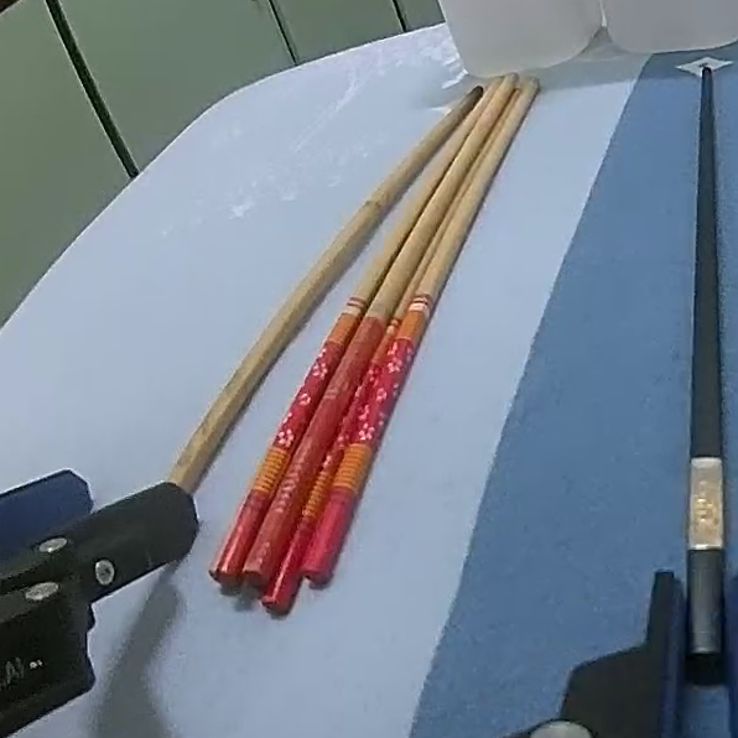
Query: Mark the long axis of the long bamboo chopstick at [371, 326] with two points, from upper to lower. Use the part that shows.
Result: [514, 81] and [256, 585]
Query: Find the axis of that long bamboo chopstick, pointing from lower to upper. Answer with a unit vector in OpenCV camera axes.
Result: x=0.34, y=-0.71, z=0.62
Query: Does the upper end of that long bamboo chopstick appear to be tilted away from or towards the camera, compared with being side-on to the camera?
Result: Away from the camera
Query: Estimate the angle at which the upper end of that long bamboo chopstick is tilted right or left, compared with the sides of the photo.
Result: 27 degrees right
